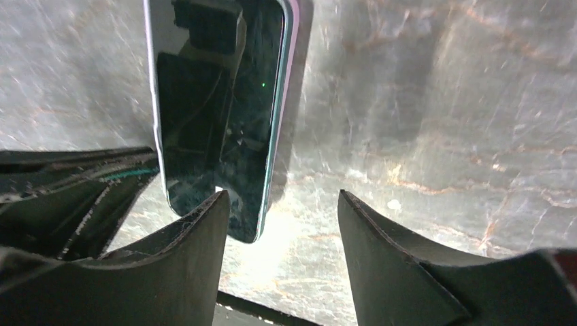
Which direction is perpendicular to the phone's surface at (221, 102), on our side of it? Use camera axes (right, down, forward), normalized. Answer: (-0.23, 0.43, -0.88)
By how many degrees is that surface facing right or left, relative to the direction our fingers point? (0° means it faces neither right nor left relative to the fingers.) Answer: Left by 15 degrees.
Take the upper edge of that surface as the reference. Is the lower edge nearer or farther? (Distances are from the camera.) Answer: Farther.
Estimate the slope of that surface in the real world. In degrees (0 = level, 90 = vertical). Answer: 7 degrees.
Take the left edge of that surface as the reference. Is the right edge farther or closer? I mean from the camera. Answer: Closer.
